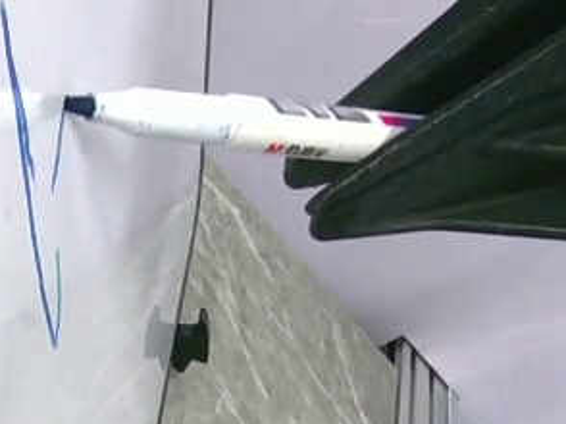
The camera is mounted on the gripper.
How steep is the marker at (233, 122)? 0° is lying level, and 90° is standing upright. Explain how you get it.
Ends: right (414, 143); left (64, 103)
Axis, left to right (right, down, forward): x=0.79, y=0.09, z=0.60
Up: x=0.76, y=-0.55, z=-0.35
Result: 20 degrees.
